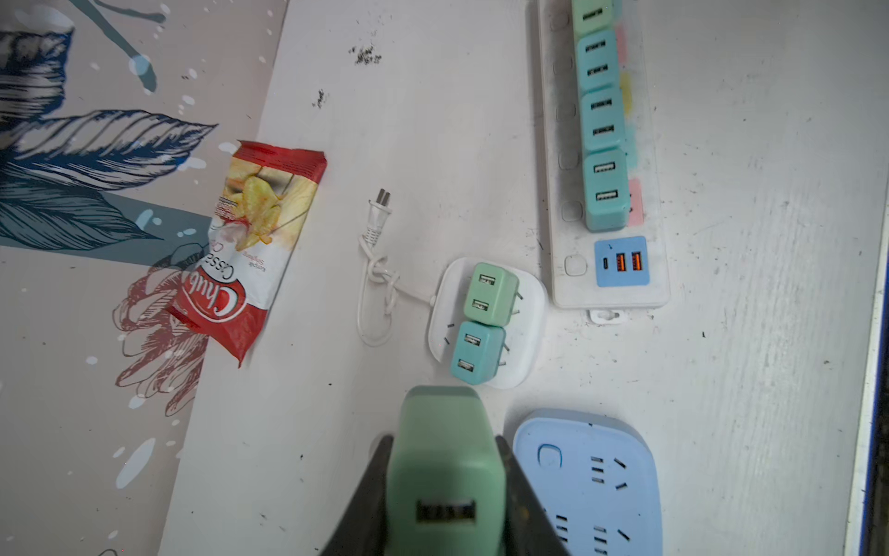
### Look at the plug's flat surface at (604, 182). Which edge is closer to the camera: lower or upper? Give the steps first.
Normal (right, down, forward): (-0.41, -0.15, -0.90)
Result: Lower.

